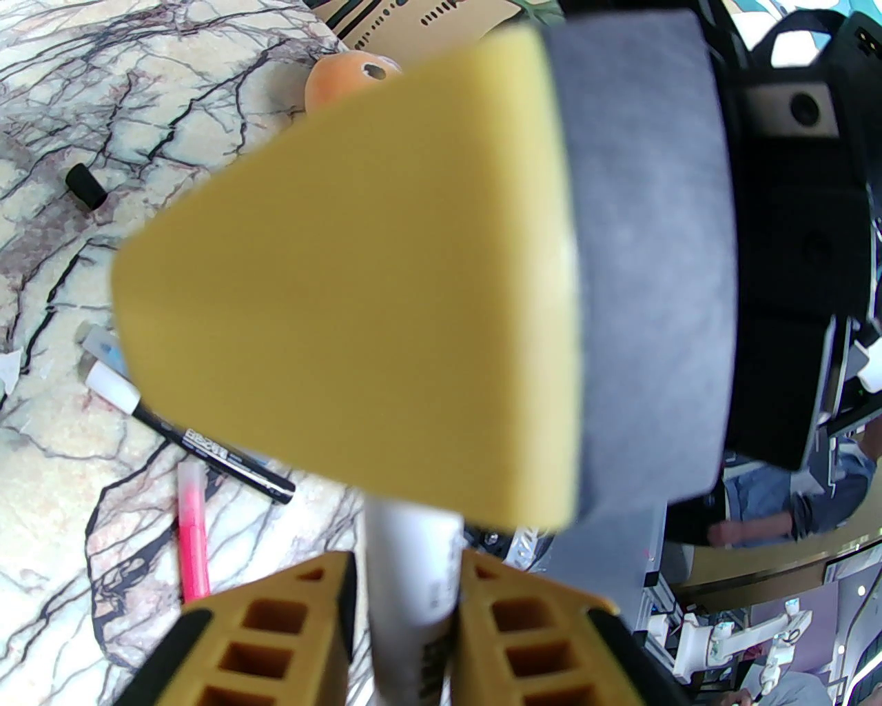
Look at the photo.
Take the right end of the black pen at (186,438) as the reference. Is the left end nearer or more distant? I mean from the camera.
Nearer
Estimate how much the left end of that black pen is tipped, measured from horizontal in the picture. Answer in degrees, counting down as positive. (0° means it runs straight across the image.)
-31
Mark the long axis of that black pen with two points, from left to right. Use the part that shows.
(88,374) and (292,495)
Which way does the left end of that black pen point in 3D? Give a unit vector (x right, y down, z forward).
(-0.68, -0.53, -0.52)
